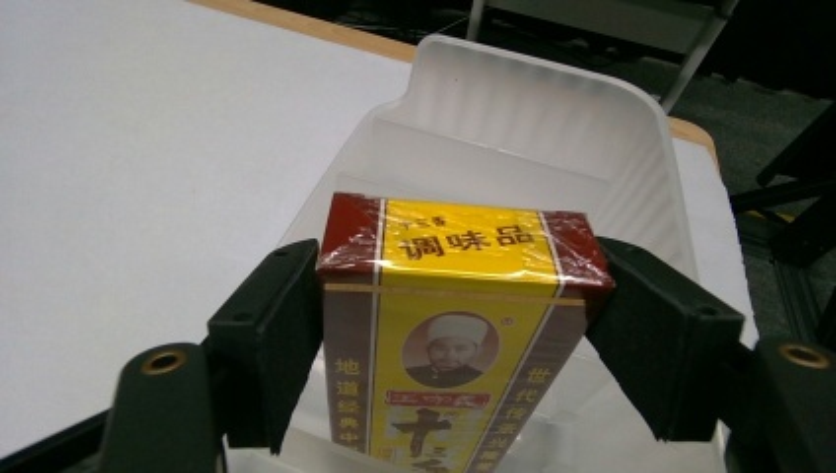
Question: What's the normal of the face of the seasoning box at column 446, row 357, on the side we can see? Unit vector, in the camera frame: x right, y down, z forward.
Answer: x=0.02, y=0.64, z=-0.77

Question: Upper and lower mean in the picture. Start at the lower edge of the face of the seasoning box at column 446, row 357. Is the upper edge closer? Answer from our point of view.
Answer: yes

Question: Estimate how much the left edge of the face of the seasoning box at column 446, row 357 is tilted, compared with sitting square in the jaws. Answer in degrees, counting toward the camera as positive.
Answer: 1

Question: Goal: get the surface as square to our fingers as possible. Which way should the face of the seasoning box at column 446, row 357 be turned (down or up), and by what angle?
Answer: turn it up by 22 degrees

